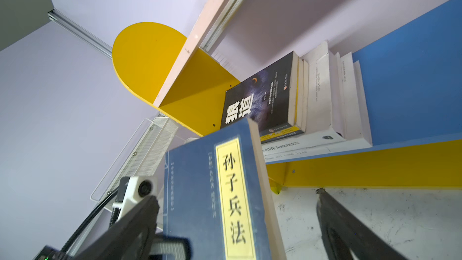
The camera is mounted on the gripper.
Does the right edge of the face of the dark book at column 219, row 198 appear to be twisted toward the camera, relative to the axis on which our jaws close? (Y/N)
Y
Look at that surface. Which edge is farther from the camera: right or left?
left
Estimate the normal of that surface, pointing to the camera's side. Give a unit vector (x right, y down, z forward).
[-0.59, -0.21, -0.78]
